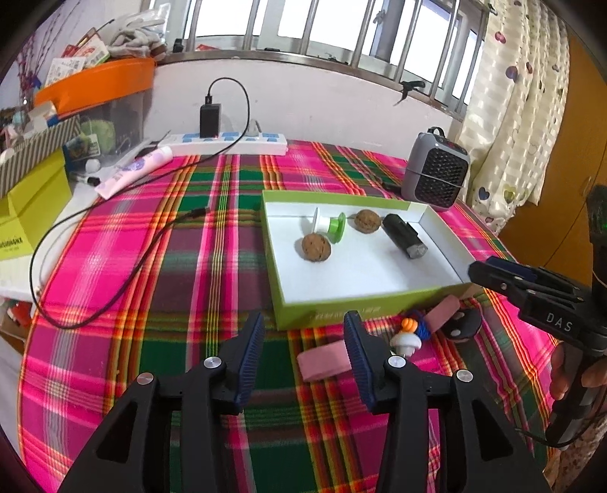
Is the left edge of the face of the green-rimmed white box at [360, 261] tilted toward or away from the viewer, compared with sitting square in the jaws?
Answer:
Toward the viewer.
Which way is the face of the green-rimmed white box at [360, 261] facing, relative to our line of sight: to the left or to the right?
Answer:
To the right.
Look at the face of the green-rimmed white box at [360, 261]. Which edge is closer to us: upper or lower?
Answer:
The lower edge.
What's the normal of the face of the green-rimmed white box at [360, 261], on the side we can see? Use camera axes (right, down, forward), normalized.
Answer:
(0.18, -0.73, -0.66)
